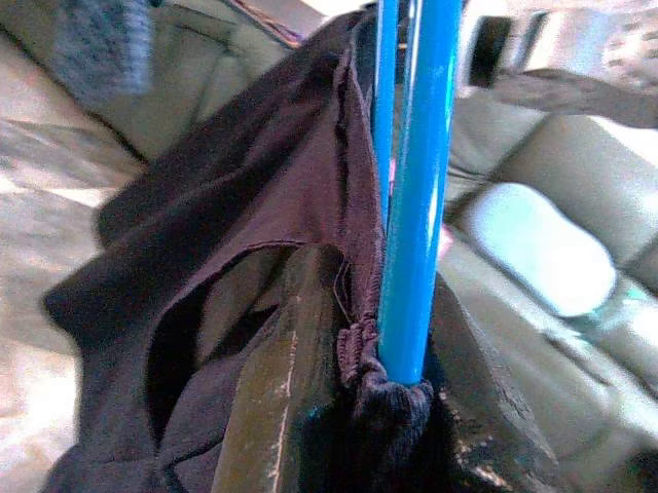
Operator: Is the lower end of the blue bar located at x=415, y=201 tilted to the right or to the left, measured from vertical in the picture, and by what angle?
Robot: 6° to the left.
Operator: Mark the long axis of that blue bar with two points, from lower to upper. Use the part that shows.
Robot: x=395, y=382 and x=437, y=0
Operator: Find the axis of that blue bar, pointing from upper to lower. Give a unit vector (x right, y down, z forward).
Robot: (-0.12, 0.99, -0.03)
